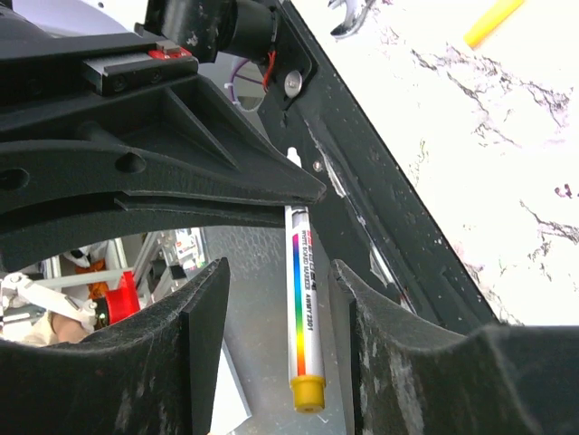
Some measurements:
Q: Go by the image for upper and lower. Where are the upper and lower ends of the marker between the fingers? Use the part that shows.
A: x=297, y=206 and x=309, y=413
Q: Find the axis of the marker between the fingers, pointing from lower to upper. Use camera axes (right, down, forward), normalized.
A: (-0.02, -0.66, 0.75)
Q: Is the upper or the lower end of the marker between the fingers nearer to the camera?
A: lower
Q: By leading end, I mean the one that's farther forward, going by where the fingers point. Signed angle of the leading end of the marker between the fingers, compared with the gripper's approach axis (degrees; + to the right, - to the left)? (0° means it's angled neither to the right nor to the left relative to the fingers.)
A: -1
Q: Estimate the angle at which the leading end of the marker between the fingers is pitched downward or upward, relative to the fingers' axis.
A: down by 8 deg
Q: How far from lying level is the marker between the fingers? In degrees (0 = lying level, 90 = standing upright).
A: 30 deg
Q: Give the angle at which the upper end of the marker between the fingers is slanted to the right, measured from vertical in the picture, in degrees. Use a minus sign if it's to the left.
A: -3
